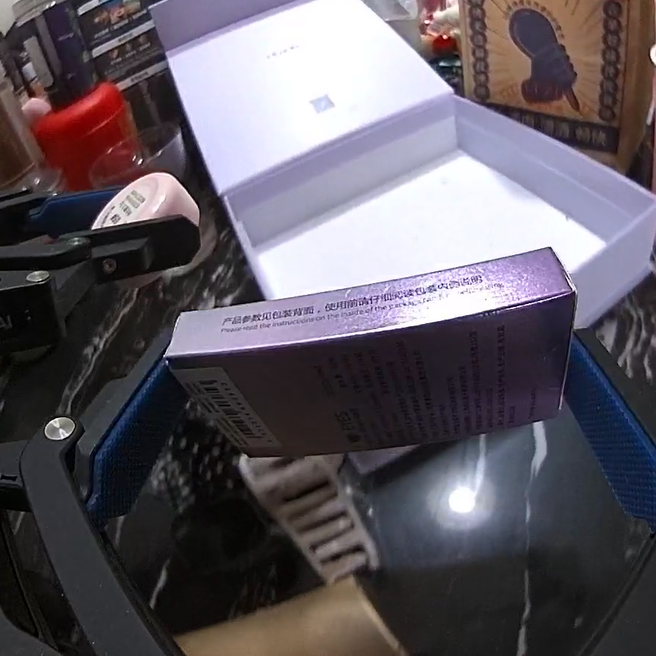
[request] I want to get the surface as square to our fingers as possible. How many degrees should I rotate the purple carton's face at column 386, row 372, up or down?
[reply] Turn it up by 17 degrees.
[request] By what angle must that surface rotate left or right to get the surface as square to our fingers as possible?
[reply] Turn it left by 2 degrees.
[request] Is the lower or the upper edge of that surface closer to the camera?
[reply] Upper.
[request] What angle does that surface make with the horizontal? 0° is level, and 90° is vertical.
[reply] 86 degrees.
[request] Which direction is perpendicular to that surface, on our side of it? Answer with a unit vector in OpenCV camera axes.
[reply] (-0.05, 0.74, -0.67)
